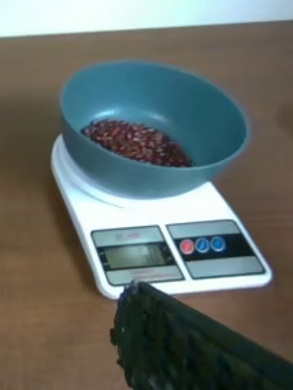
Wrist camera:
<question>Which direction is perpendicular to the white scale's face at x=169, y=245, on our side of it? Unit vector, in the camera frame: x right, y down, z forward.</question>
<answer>[0.33, -0.58, -0.74]</answer>
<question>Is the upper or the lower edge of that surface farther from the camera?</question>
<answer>Upper</answer>
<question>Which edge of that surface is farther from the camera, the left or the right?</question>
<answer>Right</answer>
